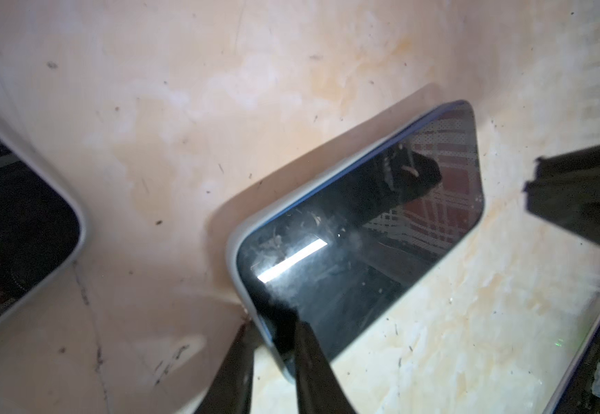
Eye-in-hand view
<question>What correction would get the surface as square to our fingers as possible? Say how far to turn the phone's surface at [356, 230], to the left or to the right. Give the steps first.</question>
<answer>Normal (right, down, forward): (0.49, 0.11, -0.86)
Fingers: (-0.11, -0.46, 0.88)
Result: turn it 24 degrees left</answer>
